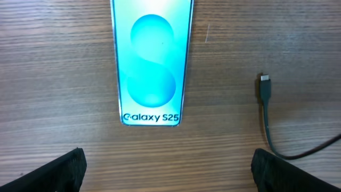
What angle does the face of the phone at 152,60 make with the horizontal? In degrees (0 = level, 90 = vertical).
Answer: 2°
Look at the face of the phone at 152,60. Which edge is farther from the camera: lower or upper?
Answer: lower
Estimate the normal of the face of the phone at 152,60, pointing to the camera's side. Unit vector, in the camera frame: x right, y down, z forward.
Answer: [0.05, 0.44, -0.90]
